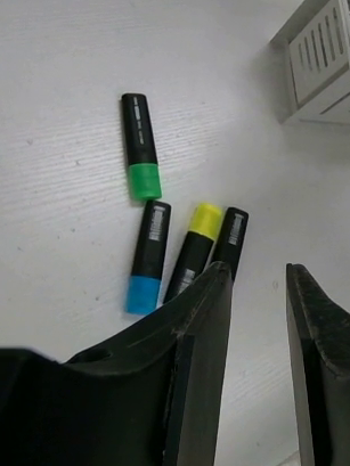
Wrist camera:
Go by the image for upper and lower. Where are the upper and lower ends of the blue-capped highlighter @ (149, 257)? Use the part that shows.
(159, 201) and (140, 314)
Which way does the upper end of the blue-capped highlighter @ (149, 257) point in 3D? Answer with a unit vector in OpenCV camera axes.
x=0.15, y=-0.96, z=0.25
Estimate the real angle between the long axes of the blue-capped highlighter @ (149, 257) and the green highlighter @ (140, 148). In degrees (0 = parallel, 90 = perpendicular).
16 deg
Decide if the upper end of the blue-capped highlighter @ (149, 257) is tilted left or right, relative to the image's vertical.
Right
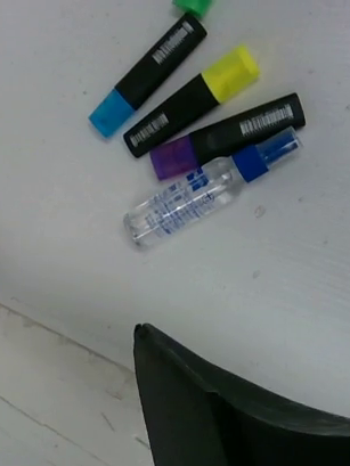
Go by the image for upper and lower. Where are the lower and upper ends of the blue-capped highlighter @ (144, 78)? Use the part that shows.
(97, 129) and (198, 21)
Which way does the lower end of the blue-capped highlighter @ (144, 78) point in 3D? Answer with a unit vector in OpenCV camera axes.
x=-0.74, y=0.63, z=0.22
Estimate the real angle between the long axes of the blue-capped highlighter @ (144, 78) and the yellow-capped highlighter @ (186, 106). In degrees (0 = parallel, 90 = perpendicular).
13 deg
